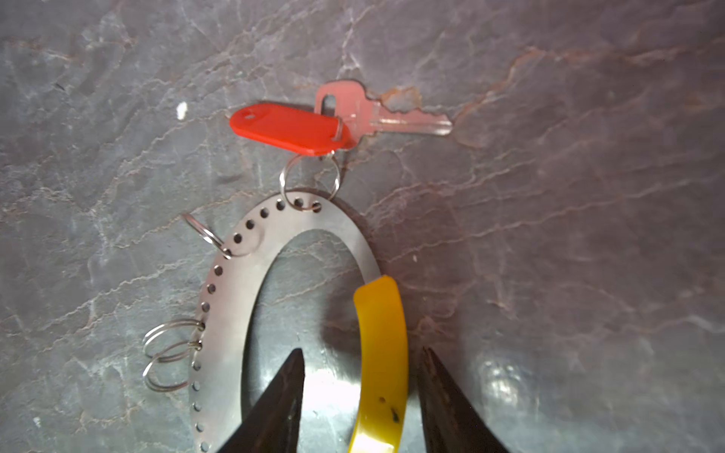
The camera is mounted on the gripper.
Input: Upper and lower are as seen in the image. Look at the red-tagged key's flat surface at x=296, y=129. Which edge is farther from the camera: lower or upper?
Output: the upper edge
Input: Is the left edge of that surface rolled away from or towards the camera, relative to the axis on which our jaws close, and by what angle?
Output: 1 degree away from the camera
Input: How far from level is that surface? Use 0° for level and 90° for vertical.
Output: 42 degrees
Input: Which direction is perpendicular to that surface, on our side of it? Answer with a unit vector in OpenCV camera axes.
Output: (0.01, -0.61, -0.79)
